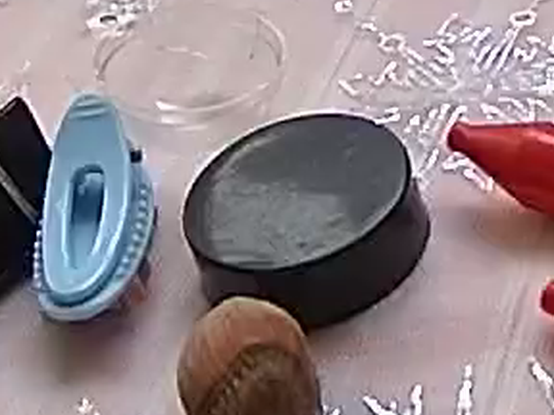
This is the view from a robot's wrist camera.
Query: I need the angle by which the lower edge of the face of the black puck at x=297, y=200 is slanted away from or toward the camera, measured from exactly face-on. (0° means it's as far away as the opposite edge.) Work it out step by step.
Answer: Normal (right, down, forward): x=-0.26, y=-0.74, z=-0.62
Result: 50 deg toward the camera
